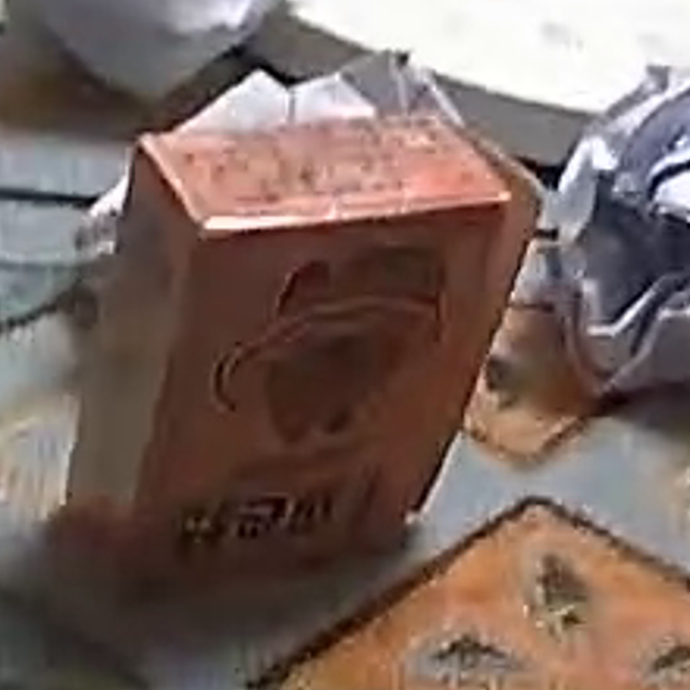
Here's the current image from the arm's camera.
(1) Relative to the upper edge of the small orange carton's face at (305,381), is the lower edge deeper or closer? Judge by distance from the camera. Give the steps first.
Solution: Normal (right, down, forward): (0.45, 0.61, -0.65)
Result: deeper
